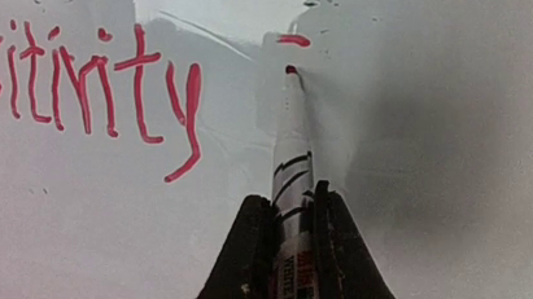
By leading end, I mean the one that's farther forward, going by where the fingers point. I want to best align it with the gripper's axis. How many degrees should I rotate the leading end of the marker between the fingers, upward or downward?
turn it 10 degrees up

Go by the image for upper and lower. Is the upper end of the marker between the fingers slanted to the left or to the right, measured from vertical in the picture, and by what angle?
0 degrees

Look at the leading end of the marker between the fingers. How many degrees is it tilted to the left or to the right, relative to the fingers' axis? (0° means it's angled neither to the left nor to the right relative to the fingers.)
1 degree right

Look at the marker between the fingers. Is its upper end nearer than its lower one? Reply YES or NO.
NO

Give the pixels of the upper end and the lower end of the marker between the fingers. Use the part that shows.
(295, 65) and (293, 298)

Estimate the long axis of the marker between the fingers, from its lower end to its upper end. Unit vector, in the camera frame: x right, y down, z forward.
[0.06, -0.60, 0.80]

